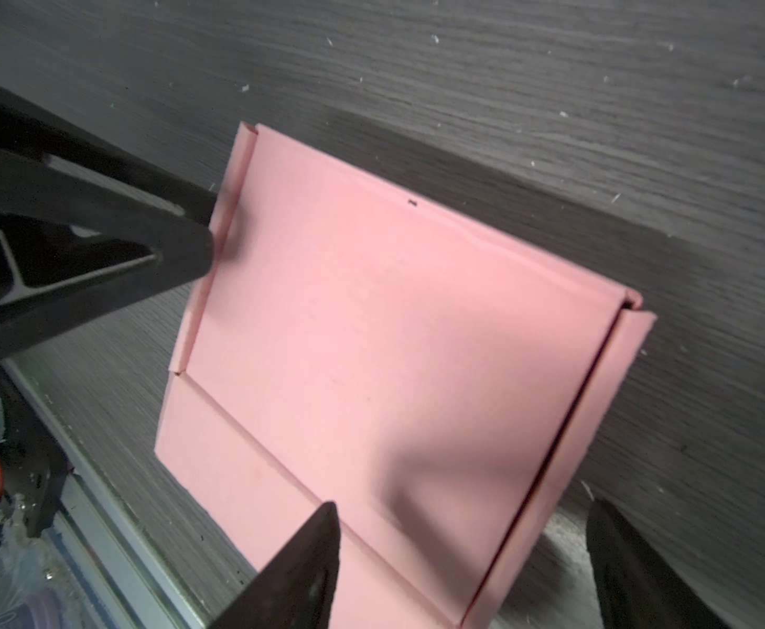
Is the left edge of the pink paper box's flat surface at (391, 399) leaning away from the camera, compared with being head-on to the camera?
Yep.
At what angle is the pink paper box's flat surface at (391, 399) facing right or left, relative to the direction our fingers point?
Left by 25 degrees.
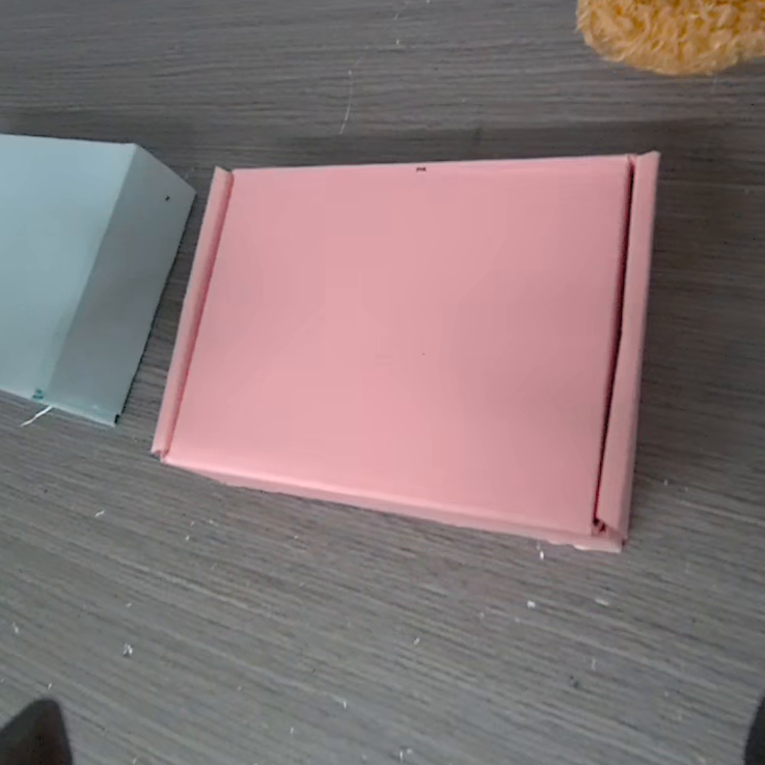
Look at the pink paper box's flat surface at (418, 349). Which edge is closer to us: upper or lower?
The lower edge.
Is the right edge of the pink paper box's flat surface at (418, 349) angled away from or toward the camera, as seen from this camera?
Toward the camera.
